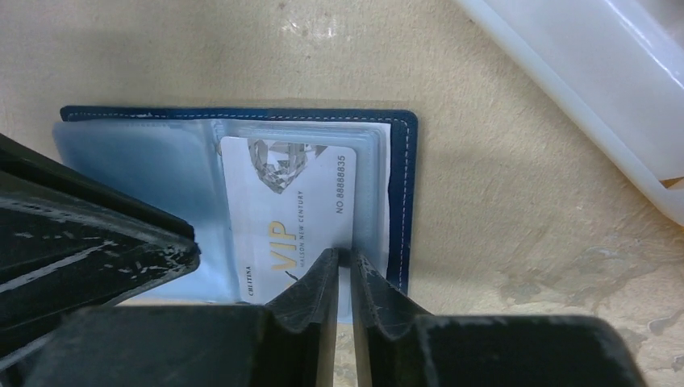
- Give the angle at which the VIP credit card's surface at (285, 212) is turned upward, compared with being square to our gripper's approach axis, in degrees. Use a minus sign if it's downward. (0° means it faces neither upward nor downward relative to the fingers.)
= 25
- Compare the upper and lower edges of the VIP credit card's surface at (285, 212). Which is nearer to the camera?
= Upper
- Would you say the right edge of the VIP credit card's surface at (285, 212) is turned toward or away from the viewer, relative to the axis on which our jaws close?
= Toward
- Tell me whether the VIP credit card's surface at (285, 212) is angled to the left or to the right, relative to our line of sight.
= Left
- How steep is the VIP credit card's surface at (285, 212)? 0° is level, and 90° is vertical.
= 1 degree
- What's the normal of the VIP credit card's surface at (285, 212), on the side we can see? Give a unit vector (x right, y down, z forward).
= x=-0.24, y=0.34, z=-0.91
